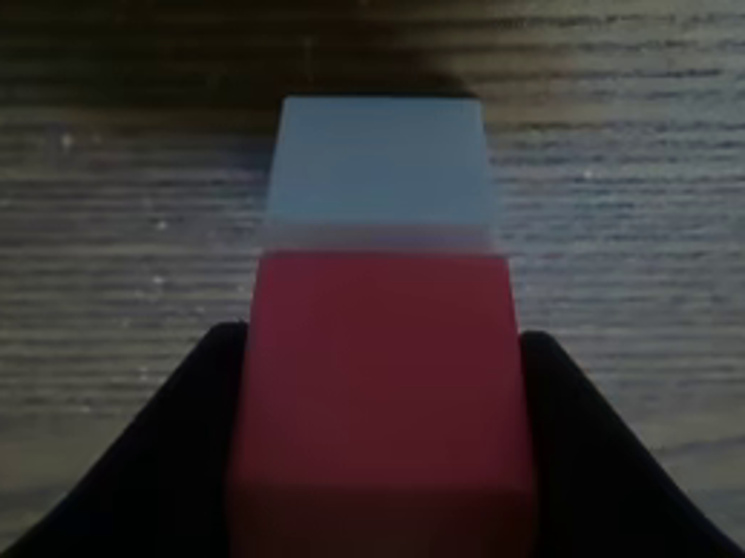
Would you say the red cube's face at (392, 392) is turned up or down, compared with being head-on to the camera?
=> Up
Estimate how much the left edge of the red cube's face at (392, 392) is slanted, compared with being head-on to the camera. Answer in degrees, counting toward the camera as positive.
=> 4
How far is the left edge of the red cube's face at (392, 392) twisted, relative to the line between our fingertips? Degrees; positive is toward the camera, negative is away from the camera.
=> 4
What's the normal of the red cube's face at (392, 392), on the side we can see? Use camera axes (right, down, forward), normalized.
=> [0.05, -0.66, -0.75]
